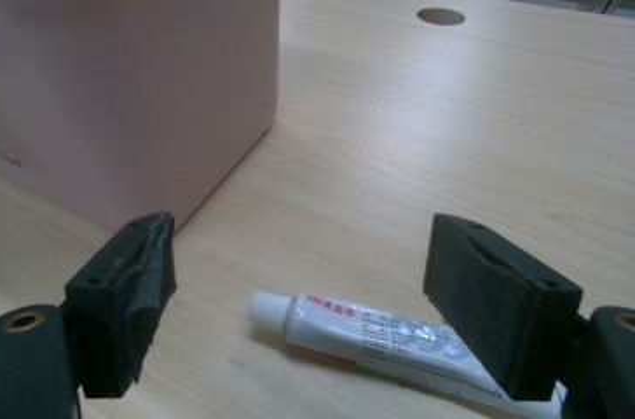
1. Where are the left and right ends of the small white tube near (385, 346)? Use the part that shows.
(253, 297) and (562, 411)
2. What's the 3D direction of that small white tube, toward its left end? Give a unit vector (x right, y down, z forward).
x=-0.95, y=-0.29, z=0.10
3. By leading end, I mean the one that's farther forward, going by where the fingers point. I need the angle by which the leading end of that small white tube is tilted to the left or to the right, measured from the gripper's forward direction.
71 degrees left
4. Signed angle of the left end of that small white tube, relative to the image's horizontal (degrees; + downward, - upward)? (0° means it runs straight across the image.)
-20
